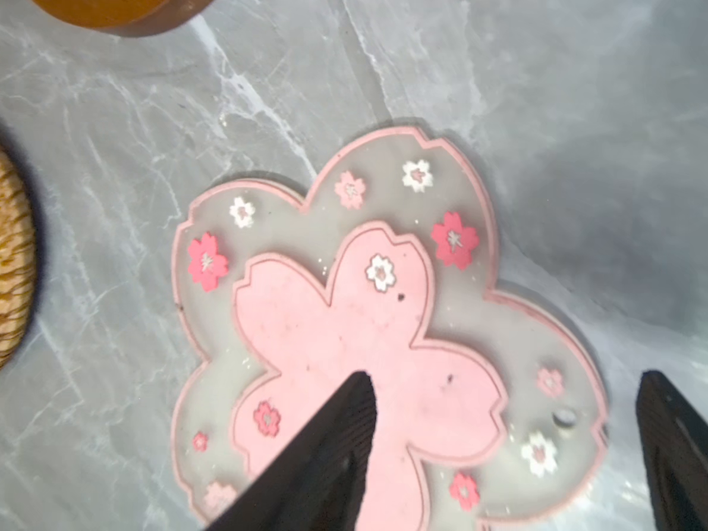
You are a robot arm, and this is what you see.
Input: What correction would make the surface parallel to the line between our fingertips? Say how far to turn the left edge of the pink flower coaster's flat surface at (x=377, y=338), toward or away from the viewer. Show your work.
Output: Normal (right, down, forward): (-0.52, 0.24, -0.82)
Line between the fingertips: (0.94, 0.05, -0.35)
Result: Turn it toward the viewer by 11 deg
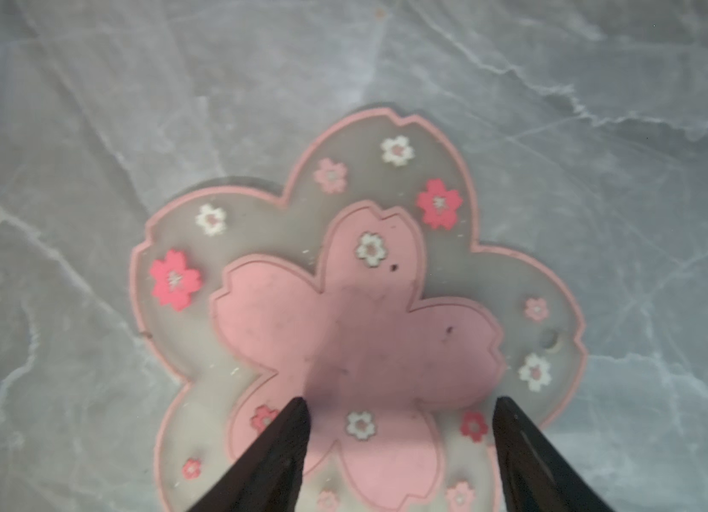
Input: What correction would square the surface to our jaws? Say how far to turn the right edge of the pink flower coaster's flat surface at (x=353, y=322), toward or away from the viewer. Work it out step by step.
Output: Normal (right, down, forward): (-0.14, 0.06, -0.99)
Line between the fingertips: (0.99, 0.01, -0.17)
Result: Turn it toward the viewer by 1 deg
